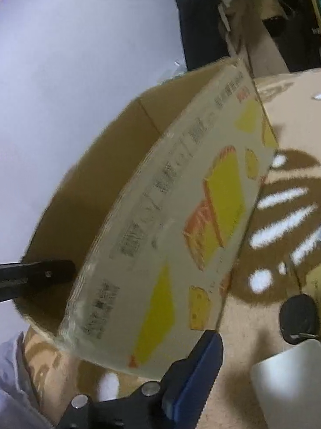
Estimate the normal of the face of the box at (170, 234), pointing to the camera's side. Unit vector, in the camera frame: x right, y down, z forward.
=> [0.70, -0.02, -0.71]
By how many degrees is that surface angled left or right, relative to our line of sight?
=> 47° right
